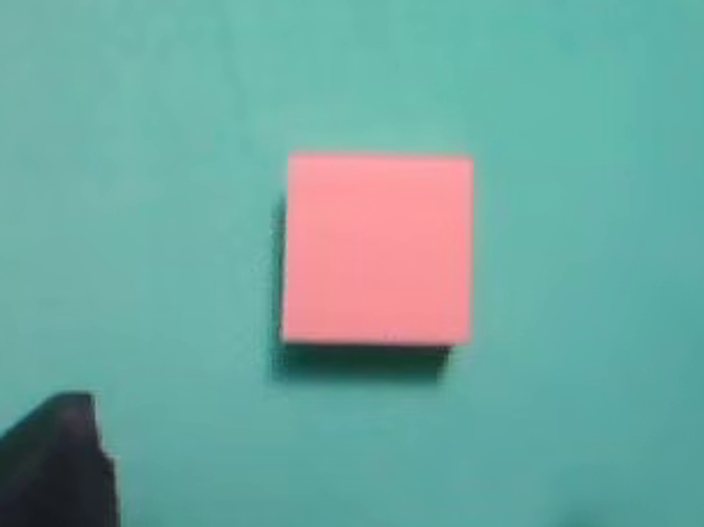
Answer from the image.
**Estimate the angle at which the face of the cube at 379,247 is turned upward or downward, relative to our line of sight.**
0°

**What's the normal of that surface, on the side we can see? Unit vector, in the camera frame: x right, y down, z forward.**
x=-0.01, y=0.01, z=-1.00

